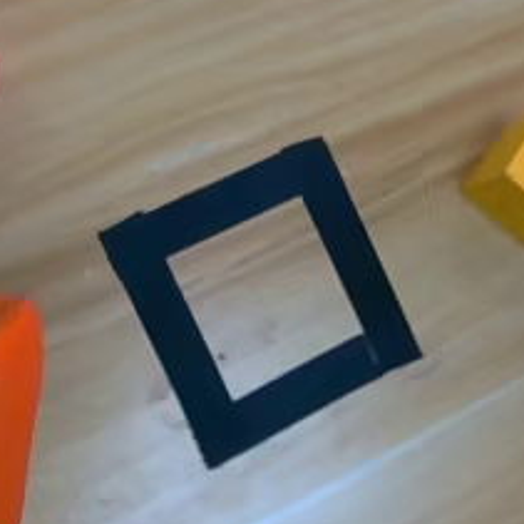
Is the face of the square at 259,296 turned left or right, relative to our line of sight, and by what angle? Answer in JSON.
{"direction": "right", "degrees": 13}
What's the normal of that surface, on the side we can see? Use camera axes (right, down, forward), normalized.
x=0.23, y=-0.11, z=-0.97
